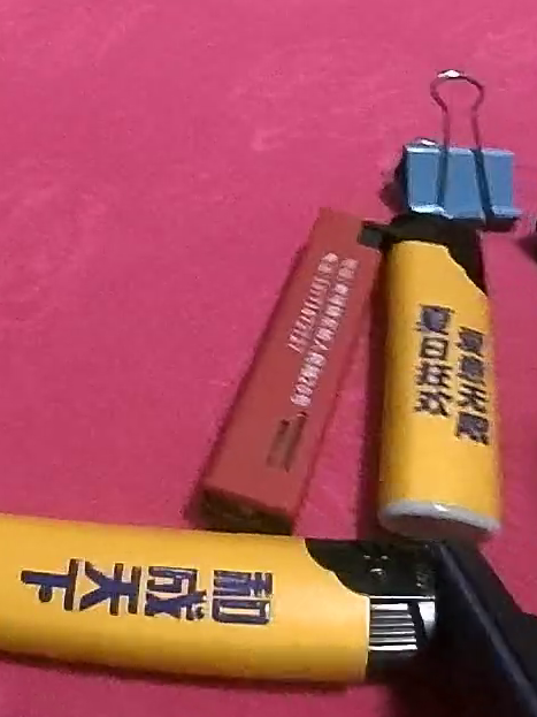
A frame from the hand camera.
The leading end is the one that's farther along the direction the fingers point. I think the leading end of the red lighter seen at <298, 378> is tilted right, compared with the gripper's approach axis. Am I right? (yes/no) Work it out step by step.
Ends: upper <356, 215>; lower <236, 539>
Axis, lower to upper (right, down, forward): x=0.31, y=-0.74, z=0.59
Fingers: x=-0.12, y=-0.25, z=0.96
Result: yes
